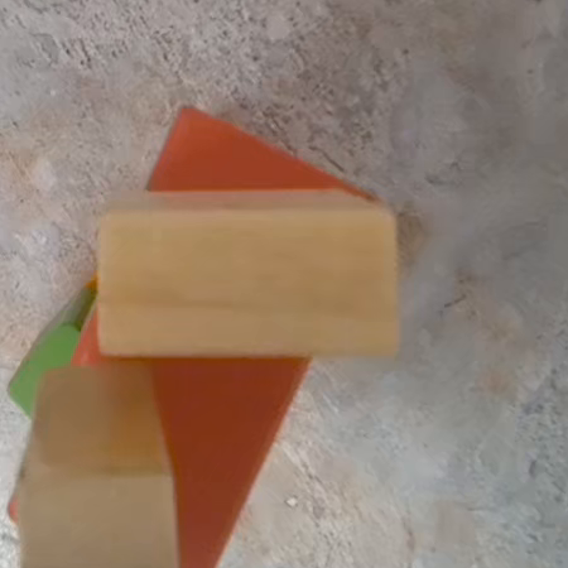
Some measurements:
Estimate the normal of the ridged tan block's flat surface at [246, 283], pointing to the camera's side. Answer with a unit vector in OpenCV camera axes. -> [0.14, 0.15, -0.98]
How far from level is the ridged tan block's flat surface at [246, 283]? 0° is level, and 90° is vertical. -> 2 degrees
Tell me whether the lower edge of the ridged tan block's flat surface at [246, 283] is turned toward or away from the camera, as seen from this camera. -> Away from the camera
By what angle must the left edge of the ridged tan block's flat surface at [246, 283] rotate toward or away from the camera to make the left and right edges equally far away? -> Turn it away from the camera by 6 degrees
